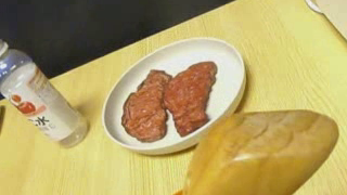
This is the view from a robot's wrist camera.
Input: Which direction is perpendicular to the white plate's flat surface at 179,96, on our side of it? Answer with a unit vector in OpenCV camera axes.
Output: [-0.47, -0.63, -0.62]
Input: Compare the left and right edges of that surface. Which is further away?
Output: Left.
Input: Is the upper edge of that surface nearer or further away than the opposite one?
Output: Further away.
